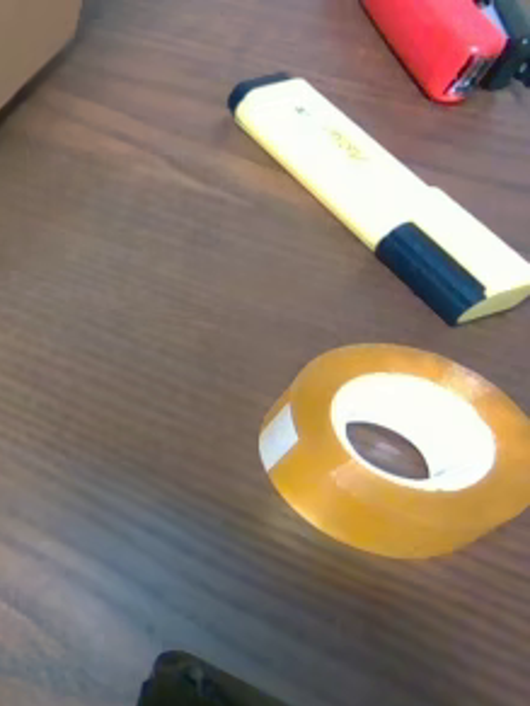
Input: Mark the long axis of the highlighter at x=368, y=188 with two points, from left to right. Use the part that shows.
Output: x=245, y=79 and x=507, y=309
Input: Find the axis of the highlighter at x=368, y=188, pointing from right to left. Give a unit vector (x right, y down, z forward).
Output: x=-0.54, y=-0.75, z=0.39
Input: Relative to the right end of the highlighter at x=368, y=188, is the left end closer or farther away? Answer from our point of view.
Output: Farther away.
